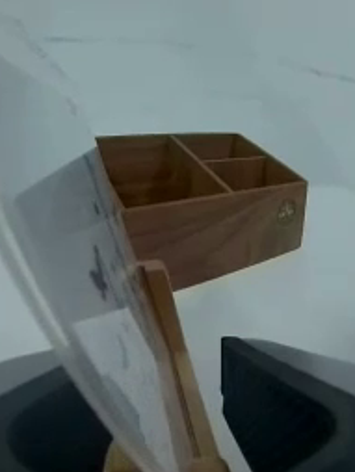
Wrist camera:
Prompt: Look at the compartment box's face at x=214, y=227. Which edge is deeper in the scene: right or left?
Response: Right

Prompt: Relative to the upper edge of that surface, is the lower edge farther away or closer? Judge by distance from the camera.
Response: Farther away

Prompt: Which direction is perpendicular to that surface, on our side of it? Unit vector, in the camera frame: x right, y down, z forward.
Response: (0.49, 0.34, -0.80)

